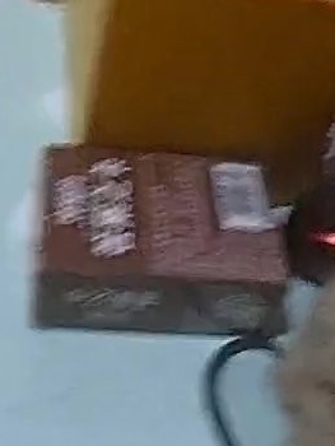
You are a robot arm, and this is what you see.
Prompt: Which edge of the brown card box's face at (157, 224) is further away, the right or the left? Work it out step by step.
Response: Normal (right, down, forward): [0.21, -0.65, -0.73]
Result: right

